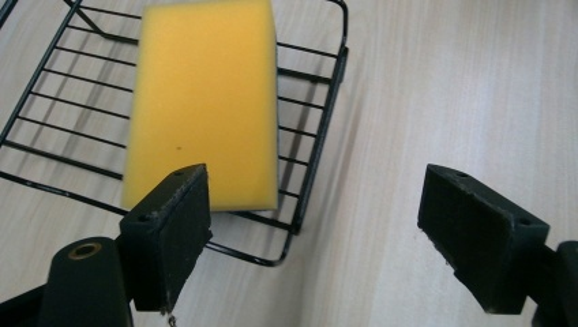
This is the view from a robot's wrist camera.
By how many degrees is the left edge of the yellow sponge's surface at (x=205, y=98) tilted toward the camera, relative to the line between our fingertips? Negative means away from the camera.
-3
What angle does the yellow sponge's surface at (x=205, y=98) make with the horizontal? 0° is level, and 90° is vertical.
3°
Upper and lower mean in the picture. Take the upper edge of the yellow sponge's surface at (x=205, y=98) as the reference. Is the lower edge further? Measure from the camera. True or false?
false
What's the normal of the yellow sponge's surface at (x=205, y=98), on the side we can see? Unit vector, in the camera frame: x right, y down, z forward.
x=-0.05, y=-0.20, z=-0.98
